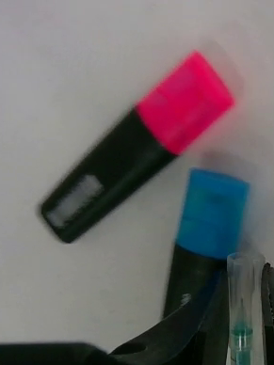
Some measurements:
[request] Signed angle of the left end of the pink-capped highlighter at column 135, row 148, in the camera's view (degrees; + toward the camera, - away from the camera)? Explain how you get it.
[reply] Ends: left column 51, row 232; right column 215, row 69
Axis, right to left (right, down, forward): x=-0.63, y=0.61, z=0.48
Result: -28
